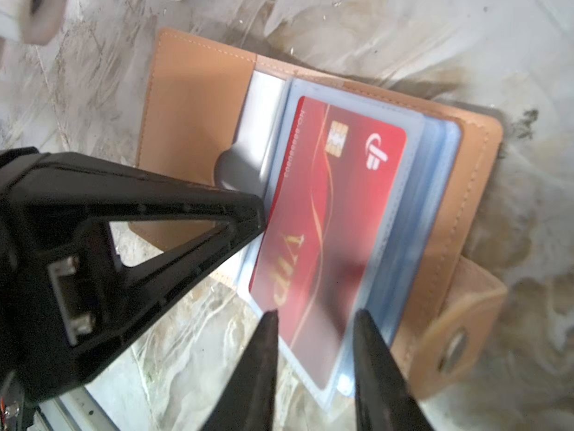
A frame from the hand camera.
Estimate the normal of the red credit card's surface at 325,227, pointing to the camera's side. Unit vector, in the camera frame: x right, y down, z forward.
(-0.74, 0.05, -0.67)
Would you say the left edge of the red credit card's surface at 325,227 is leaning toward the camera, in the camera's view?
No.
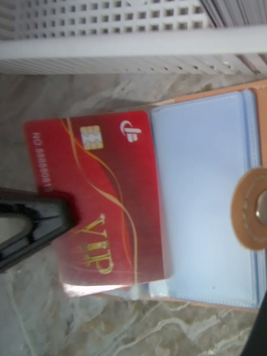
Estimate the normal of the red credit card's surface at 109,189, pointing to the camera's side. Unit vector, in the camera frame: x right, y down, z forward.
(-0.56, 0.03, -0.83)
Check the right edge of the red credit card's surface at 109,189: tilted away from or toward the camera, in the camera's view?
Toward the camera.
